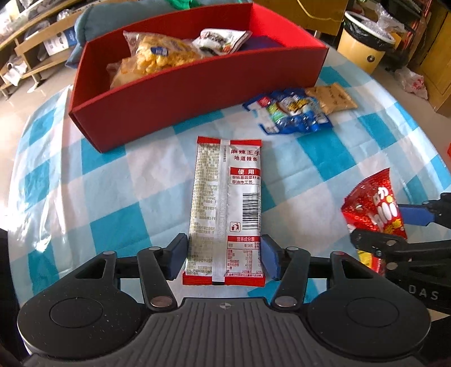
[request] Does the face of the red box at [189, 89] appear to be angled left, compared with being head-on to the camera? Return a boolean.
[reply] false
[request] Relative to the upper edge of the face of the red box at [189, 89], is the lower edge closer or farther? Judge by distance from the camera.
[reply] farther
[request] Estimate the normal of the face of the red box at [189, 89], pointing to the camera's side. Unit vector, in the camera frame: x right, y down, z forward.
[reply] [0.40, 0.83, -0.40]
